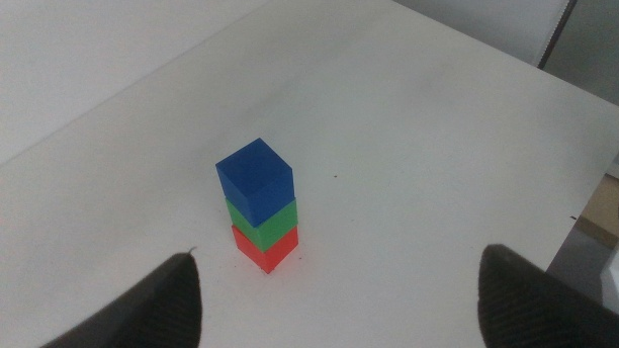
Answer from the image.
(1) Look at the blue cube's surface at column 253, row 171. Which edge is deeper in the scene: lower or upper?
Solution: upper
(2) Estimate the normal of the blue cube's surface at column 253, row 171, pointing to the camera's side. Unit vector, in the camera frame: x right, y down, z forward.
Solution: [-0.03, -0.54, -0.84]
